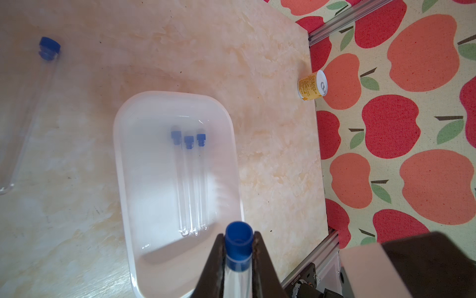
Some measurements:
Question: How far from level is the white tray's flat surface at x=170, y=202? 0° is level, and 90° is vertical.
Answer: 1 degree

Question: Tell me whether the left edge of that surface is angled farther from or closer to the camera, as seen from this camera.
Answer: Closer

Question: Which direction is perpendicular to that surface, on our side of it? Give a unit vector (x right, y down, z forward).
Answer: (0.63, -0.05, -0.77)

